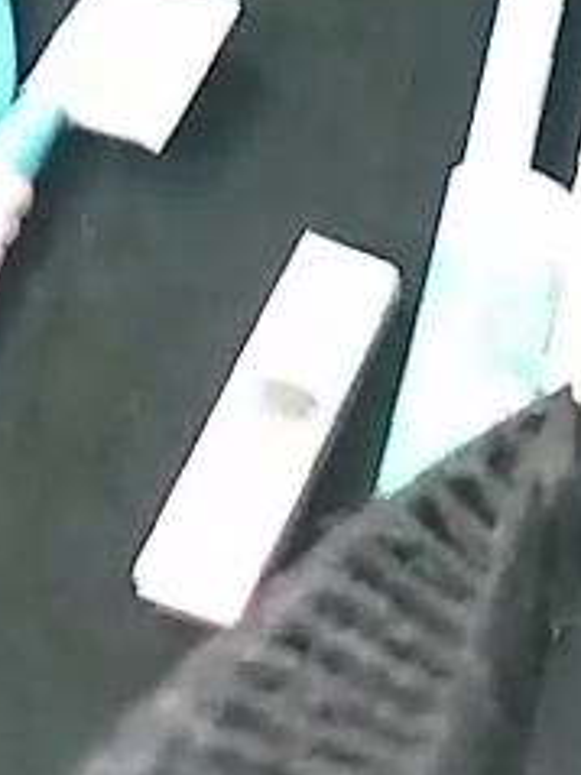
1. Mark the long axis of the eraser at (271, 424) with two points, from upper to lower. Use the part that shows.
(355, 248) and (181, 614)
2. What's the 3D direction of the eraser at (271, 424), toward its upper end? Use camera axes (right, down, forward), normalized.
(0.40, -0.90, 0.18)
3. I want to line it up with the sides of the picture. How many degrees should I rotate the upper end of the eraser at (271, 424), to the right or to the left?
turn it 25° to the left
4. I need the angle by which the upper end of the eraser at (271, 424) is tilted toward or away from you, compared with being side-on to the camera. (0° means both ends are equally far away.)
9° away from me
